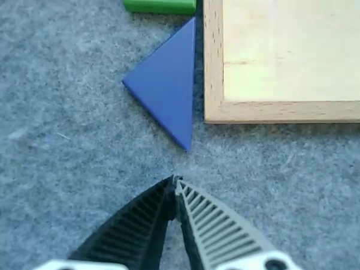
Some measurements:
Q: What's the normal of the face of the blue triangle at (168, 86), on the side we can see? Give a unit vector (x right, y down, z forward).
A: [-0.01, -0.11, -0.99]
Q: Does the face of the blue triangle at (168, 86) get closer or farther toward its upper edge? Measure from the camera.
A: Farther.
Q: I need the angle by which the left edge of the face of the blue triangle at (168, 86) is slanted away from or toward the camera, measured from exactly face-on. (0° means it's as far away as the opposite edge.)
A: 3 degrees away from the camera.
